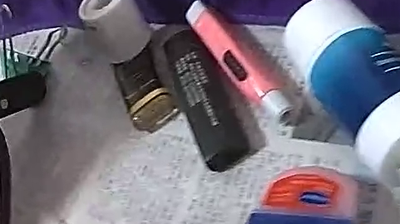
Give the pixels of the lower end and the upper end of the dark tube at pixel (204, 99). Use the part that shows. (232, 167) and (179, 30)
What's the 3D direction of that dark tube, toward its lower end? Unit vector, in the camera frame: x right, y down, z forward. [0.27, 0.68, -0.68]
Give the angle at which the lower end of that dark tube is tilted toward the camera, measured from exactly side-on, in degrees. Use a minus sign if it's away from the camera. 45
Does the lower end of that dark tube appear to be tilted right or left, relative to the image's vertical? right
